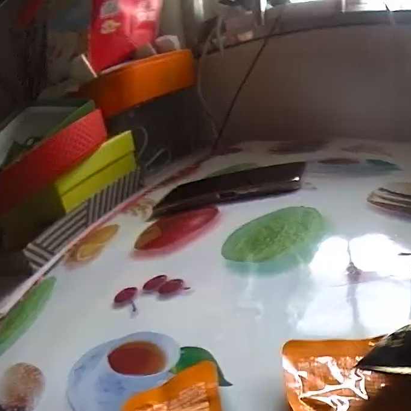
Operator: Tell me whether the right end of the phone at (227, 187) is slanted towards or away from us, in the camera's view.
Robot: towards
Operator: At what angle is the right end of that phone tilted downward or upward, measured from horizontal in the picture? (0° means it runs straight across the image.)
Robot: 12° up
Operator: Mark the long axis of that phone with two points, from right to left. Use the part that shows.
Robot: (306, 175) and (150, 207)
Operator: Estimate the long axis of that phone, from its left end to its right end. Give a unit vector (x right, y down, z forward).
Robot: (0.92, -0.16, -0.37)
